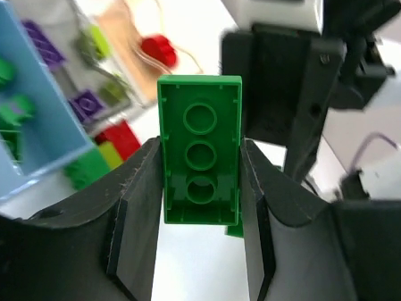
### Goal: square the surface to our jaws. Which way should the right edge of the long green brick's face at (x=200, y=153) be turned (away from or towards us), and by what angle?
Turn it away from us by 3 degrees.

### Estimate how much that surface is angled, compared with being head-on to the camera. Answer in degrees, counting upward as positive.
-24

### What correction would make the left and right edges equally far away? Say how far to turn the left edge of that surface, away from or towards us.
Turn it towards us by 6 degrees.

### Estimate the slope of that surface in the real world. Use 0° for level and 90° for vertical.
69 degrees.

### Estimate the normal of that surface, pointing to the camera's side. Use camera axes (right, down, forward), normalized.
x=-0.09, y=0.39, z=-0.92

